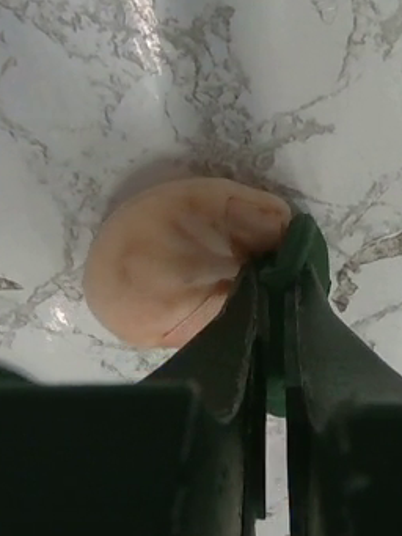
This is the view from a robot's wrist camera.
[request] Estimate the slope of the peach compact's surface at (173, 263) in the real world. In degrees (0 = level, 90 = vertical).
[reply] 20 deg
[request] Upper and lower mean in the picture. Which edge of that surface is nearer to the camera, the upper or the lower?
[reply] the upper edge
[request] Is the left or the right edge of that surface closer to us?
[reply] the right edge
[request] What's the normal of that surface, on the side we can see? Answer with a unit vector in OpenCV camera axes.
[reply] (-0.24, 0.43, -0.87)
